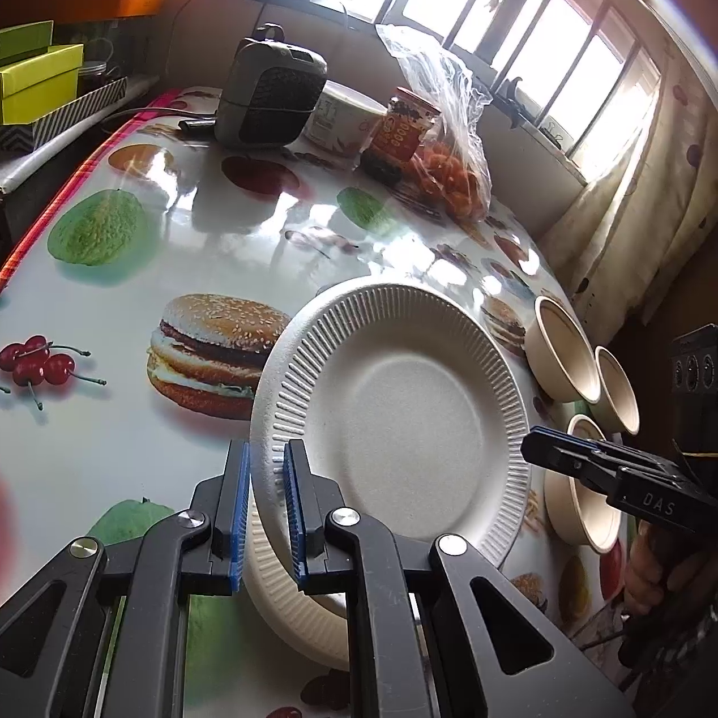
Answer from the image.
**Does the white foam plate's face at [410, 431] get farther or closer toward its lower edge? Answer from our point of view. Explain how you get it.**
Normal (right, down, forward): (0.52, -0.36, -0.78)
Result: Closer

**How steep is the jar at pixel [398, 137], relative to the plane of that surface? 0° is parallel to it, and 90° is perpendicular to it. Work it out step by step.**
Ends: upper [421, 96]; lower [375, 178]
Axis, lower to upper (right, down, forward): (0.49, -0.53, -0.69)
Other normal: (0.52, -0.36, -0.78)
Result: 79°

